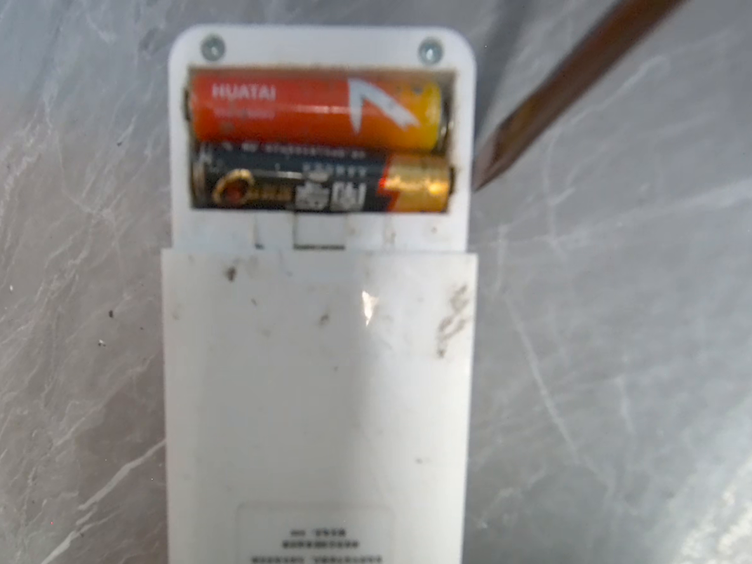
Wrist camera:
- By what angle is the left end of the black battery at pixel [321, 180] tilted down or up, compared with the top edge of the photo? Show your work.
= Ends: left [190, 174]; right [451, 186]
Result: Up by 3 degrees.
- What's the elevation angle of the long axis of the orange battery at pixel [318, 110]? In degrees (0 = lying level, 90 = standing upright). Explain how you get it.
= Ends: right [449, 114]; left [187, 106]
Axis, left to right (right, down, forward): (0.99, 0.04, 0.15)
Up: (-0.32, -0.08, -0.94)
Result: 28 degrees.
